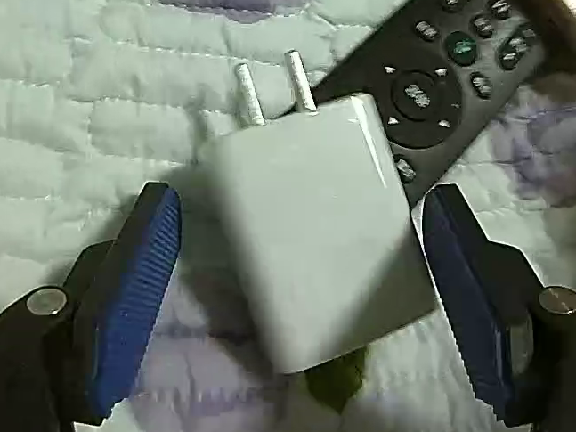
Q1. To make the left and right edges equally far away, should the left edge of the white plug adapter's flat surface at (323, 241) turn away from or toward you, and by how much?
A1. Turn it away from me by 8°.

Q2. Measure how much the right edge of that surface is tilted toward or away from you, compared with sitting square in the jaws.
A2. Away by 5°.

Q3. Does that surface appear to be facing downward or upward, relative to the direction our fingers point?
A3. Up.

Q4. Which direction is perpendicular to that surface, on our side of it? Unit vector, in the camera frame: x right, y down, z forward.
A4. x=0.07, y=-0.03, z=-1.00

